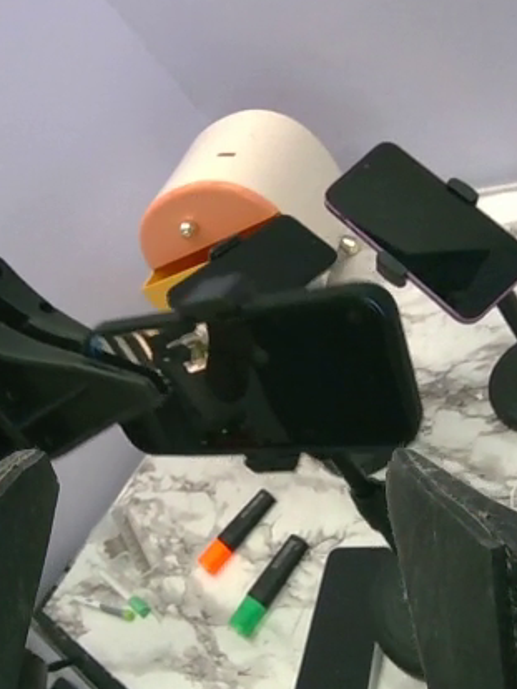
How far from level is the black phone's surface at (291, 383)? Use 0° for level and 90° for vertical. 74°
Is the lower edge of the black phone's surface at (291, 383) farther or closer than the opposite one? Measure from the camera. farther
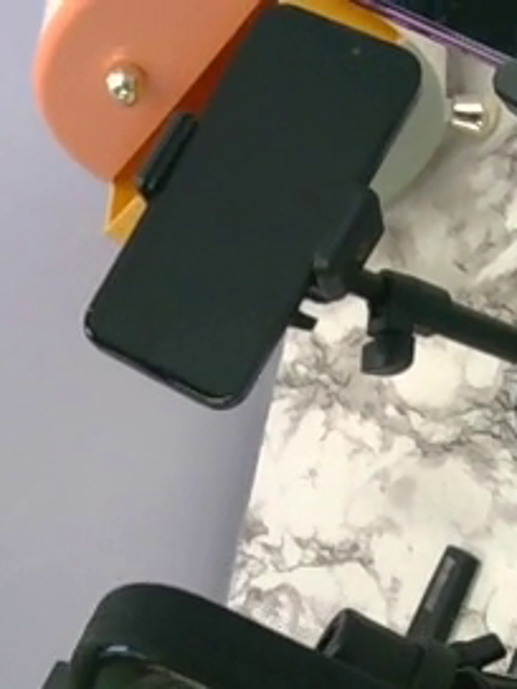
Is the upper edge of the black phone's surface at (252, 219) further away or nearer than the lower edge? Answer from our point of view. further away
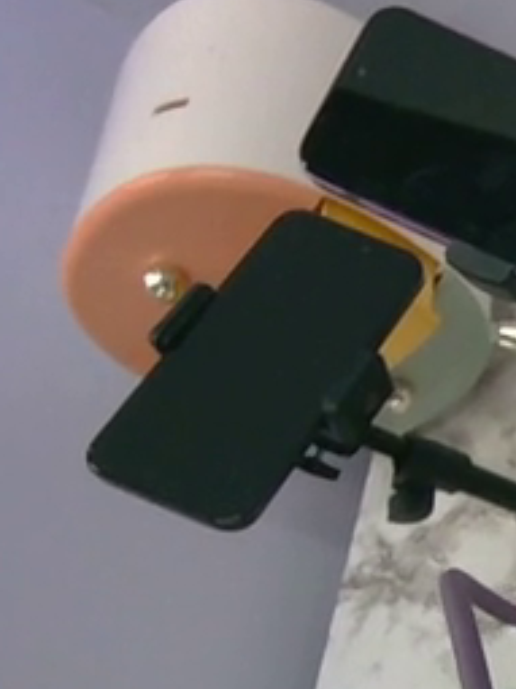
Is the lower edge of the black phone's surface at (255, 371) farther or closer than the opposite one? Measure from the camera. closer
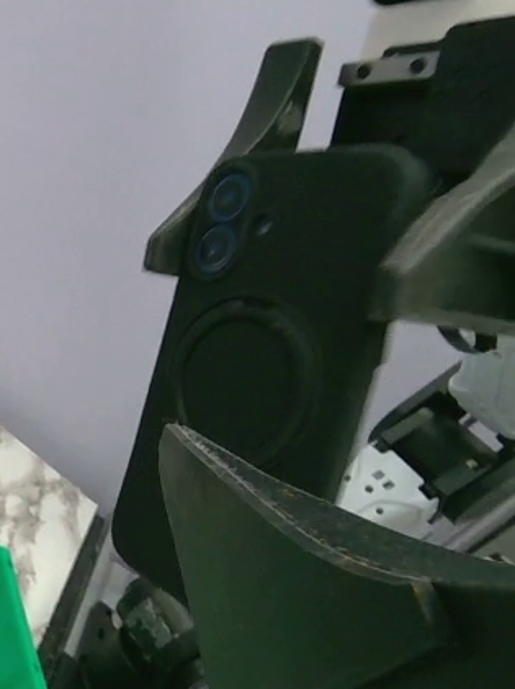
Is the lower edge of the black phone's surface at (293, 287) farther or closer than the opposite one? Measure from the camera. closer
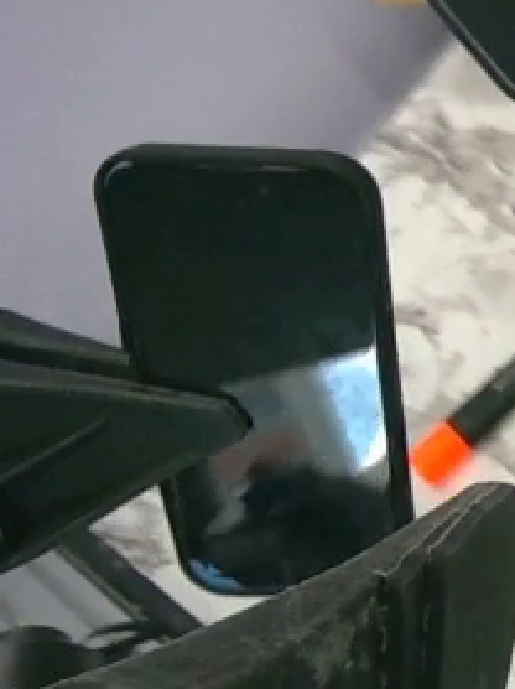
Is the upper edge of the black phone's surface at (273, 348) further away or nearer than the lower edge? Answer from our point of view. nearer
